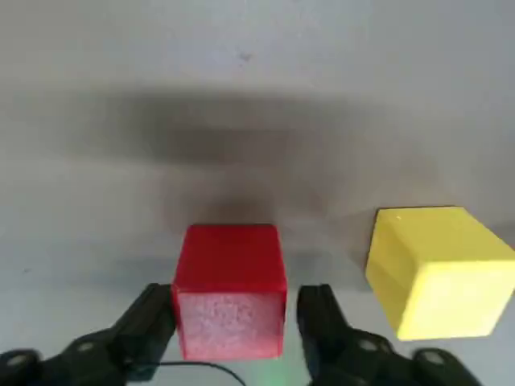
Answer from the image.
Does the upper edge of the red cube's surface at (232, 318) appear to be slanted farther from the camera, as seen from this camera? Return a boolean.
False
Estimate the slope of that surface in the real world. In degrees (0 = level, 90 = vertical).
4°
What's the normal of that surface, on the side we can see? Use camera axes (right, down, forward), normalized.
x=0.05, y=0.39, z=-0.92
